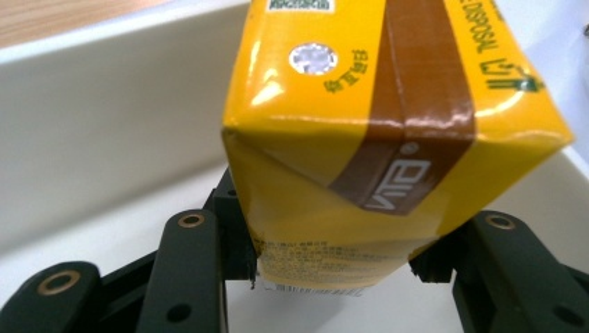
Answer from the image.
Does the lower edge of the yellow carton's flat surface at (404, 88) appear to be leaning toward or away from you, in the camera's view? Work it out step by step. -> Normal (right, down, forward): (0.02, -0.43, -0.90)
Result: Toward
